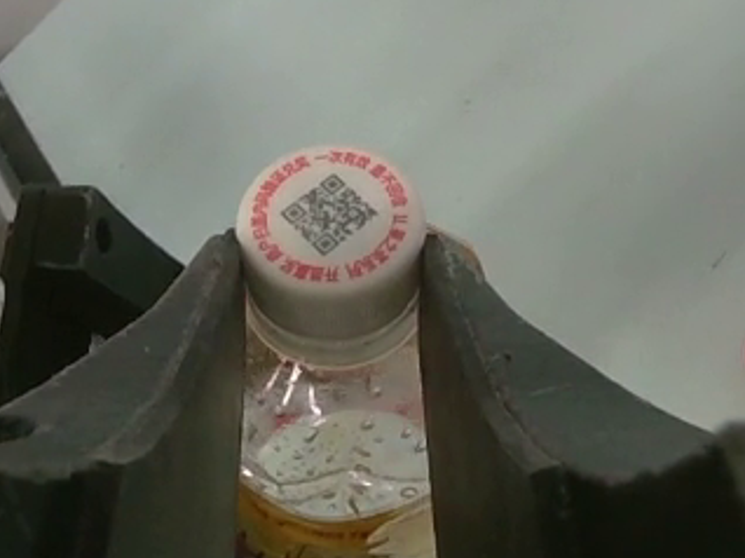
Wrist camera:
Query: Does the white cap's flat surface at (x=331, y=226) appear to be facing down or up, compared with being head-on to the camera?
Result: up
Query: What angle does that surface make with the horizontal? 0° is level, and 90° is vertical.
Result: 26 degrees
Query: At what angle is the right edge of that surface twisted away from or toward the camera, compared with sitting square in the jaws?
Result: toward the camera by 1 degree
